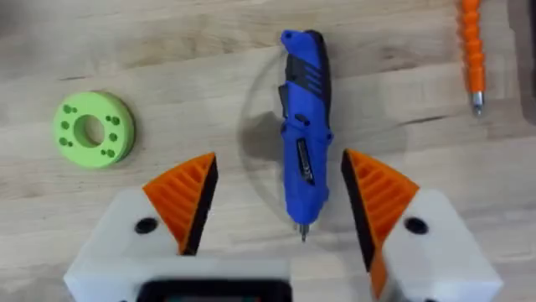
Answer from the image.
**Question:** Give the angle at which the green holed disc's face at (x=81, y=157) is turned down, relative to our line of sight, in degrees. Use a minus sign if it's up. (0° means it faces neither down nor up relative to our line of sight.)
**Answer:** 13

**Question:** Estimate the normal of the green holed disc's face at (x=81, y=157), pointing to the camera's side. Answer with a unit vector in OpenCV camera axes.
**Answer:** [-0.05, 0.17, -0.98]

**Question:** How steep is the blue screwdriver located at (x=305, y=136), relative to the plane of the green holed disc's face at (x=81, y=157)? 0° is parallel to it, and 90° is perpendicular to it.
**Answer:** 2°

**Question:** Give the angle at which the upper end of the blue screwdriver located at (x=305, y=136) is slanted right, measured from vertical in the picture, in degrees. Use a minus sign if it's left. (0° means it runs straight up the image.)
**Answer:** 1

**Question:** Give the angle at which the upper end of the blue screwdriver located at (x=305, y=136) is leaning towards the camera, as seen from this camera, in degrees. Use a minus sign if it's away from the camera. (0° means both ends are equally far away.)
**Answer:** 5

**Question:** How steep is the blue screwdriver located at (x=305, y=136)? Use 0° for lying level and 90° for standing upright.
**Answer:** 2°

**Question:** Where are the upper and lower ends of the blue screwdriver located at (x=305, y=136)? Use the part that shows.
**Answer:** (x=307, y=29) and (x=304, y=241)

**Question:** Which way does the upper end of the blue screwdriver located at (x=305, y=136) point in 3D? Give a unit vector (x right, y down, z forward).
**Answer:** [0.00, -0.99, -0.13]

